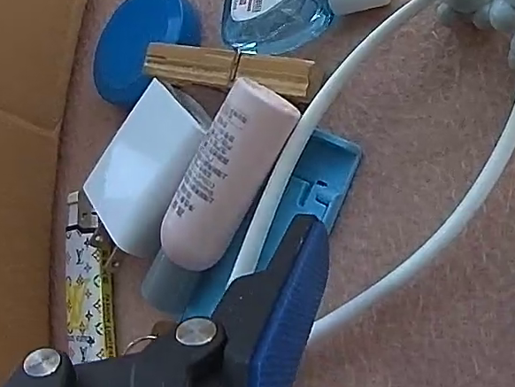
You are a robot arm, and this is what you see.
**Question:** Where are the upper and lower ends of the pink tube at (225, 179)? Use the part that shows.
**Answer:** (273, 90) and (181, 268)

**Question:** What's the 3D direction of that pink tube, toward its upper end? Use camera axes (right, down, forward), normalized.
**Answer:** (0.46, -0.84, -0.28)

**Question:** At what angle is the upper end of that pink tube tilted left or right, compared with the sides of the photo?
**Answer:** Right by 27 degrees.

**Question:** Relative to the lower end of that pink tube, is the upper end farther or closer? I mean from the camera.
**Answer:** Closer.

